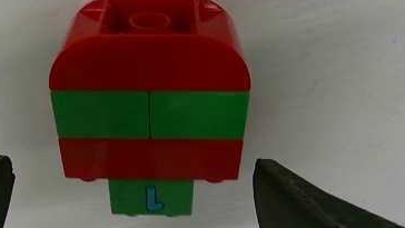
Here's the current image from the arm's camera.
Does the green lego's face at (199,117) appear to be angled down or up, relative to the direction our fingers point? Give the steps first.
Normal (right, down, forward): (0.07, 0.59, -0.80)
Fingers: (-0.07, -0.77, 0.64)
Result: Up.
